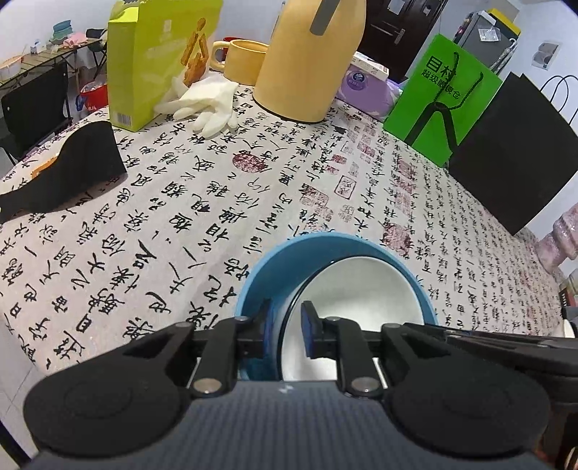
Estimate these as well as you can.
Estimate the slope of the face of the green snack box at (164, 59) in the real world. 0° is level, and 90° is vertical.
87°
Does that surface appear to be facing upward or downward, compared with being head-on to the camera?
down
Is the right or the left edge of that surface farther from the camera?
right
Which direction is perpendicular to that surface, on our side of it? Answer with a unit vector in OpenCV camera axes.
(0.93, 0.36, 0.06)
